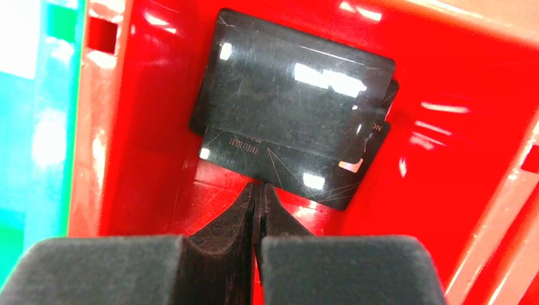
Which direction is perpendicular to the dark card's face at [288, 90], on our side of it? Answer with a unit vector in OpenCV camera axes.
[-0.04, 0.28, -0.96]
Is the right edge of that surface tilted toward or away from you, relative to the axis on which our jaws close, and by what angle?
3° toward
